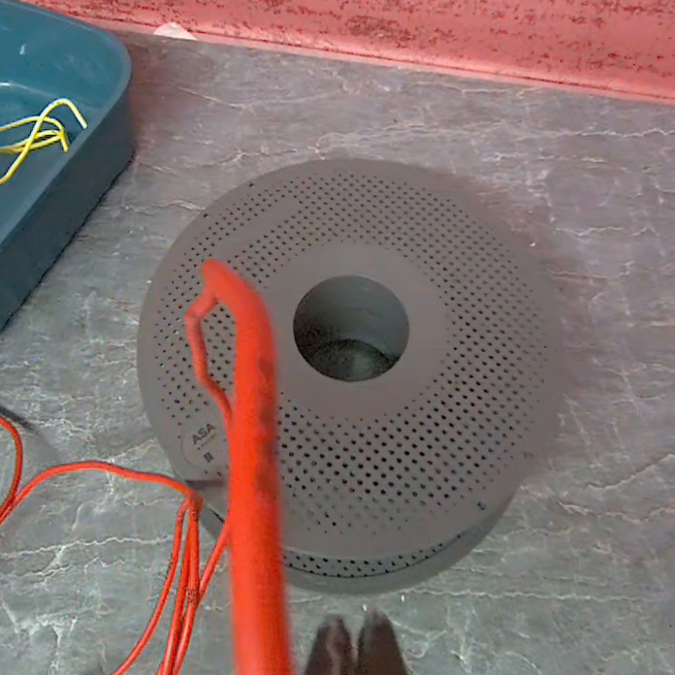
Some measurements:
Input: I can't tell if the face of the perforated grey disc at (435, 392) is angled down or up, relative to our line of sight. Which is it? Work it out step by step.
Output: Normal (right, down, forward): x=0.02, y=-0.51, z=-0.86
Result: Up.
